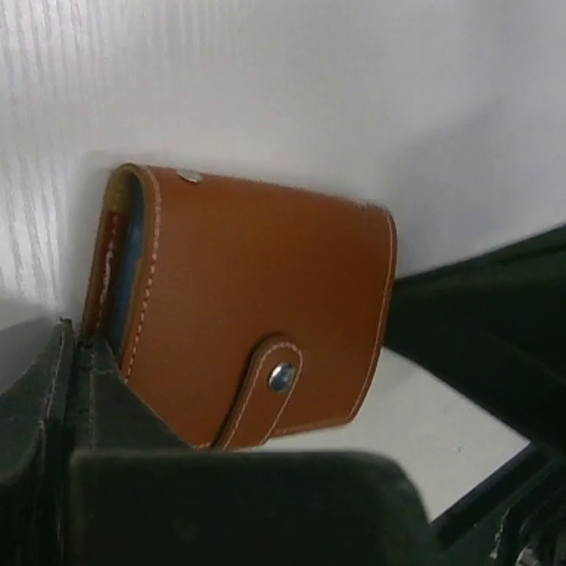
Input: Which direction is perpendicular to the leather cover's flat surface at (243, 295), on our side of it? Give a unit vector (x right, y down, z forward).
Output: [0.70, 0.23, -0.68]
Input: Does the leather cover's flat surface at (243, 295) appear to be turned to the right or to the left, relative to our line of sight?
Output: right
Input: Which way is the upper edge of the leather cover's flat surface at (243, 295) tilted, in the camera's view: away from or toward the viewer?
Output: toward
